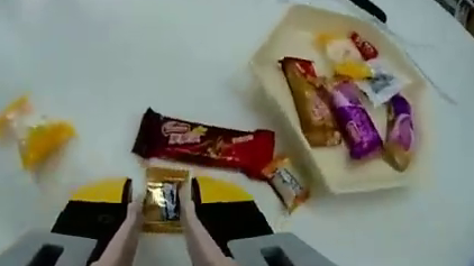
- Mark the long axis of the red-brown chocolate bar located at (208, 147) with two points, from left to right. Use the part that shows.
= (137, 131) and (279, 159)
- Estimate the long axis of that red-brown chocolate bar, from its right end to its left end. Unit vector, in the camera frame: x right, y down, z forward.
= (-0.97, -0.19, -0.14)
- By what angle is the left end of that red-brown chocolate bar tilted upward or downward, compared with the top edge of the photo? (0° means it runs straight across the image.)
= upward by 11 degrees
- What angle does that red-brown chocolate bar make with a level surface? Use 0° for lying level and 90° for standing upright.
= 1 degree
